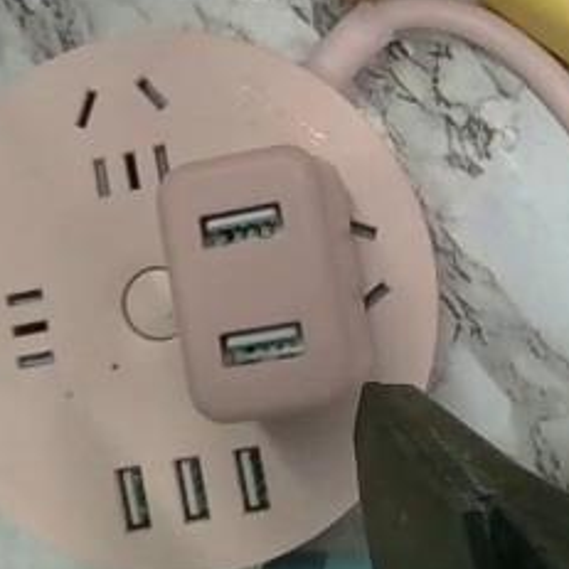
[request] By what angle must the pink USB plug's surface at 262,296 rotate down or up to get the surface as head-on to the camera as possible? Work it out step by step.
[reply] Normal (right, down, forward): (-0.11, 0.01, -0.99)
Result: turn it 1° up
